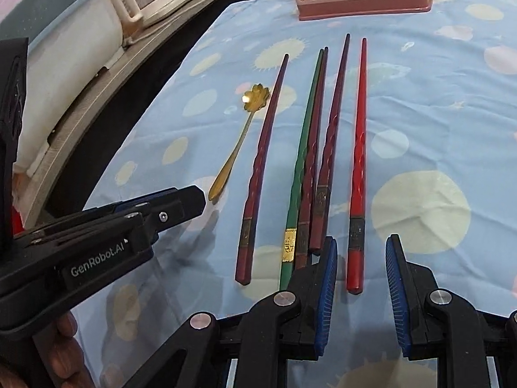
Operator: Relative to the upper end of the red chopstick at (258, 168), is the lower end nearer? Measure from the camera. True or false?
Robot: true
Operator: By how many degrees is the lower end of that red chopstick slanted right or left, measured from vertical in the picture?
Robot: left by 11 degrees
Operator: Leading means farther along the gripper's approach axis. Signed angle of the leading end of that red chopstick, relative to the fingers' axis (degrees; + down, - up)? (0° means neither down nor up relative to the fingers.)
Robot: -38
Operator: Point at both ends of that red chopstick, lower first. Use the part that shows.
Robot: (242, 284) and (287, 54)
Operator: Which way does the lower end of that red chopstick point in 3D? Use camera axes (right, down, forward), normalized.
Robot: [-0.14, 0.83, -0.54]
